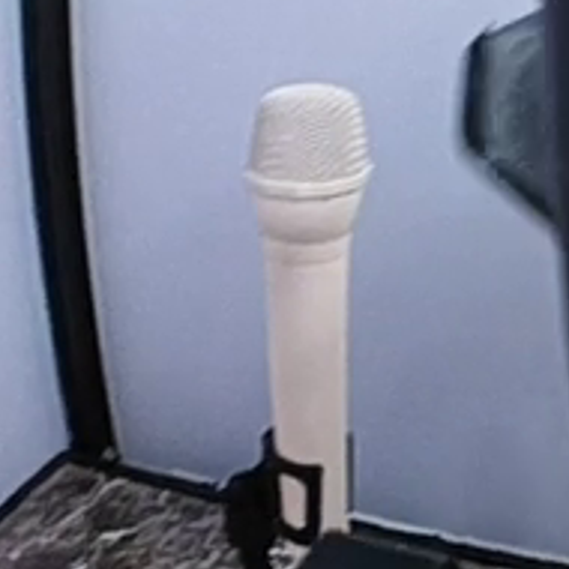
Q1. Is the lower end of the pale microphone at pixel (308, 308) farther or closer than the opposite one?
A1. Farther.

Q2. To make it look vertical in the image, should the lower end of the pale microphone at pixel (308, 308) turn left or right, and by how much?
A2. Turn it left by 1 degree.

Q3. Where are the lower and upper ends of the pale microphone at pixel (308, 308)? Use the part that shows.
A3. (319, 532) and (309, 85)

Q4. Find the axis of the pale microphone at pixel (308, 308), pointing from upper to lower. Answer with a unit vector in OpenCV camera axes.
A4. [0.03, 0.89, 0.46]

